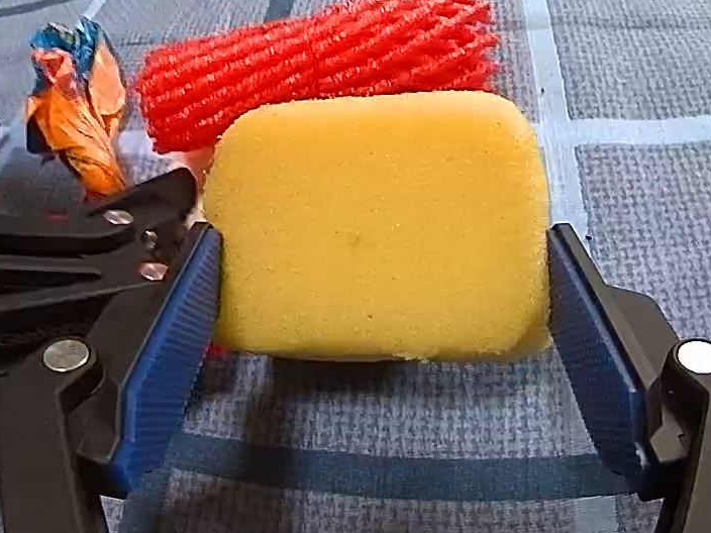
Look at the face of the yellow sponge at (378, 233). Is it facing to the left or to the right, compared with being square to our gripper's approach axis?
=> left
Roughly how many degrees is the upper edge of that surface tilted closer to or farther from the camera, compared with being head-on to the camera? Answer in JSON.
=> {"direction": "farther", "degrees": 7}
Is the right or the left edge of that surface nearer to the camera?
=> right
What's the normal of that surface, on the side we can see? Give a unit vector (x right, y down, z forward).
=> [-0.29, -0.07, -0.95]
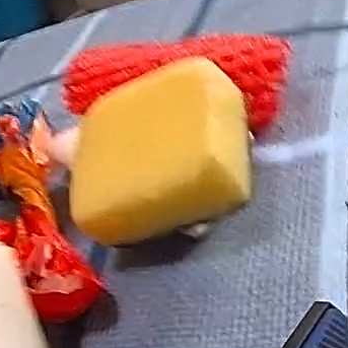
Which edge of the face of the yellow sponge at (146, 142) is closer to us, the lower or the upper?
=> lower
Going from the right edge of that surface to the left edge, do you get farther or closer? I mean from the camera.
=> farther
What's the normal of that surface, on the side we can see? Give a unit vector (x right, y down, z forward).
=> [-0.57, -0.33, -0.75]
